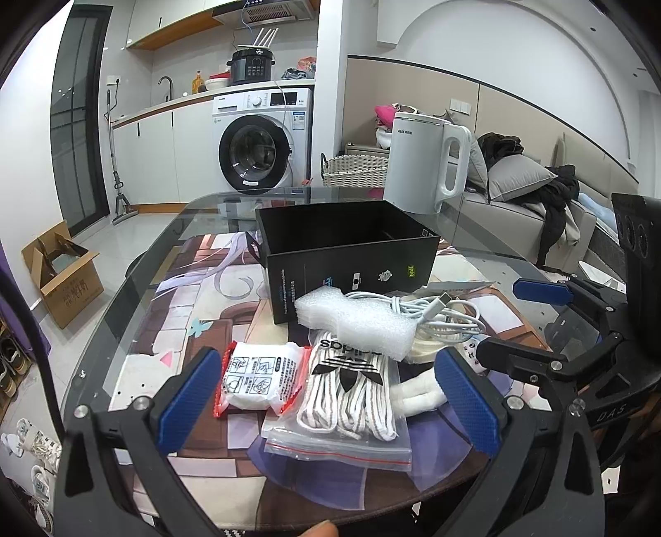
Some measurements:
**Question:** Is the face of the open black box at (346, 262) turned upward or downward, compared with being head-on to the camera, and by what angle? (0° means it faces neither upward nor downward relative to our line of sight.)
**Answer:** 32° downward

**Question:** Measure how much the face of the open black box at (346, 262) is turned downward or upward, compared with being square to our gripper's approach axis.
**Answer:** 18° downward

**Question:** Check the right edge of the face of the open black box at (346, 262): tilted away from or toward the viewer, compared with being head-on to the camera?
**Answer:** Away from the viewer

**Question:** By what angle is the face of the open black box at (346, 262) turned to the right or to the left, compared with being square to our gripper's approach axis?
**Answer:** 20° to the right

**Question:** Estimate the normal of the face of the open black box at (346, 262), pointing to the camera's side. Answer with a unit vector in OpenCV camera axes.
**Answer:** (0.34, 0.50, -0.80)

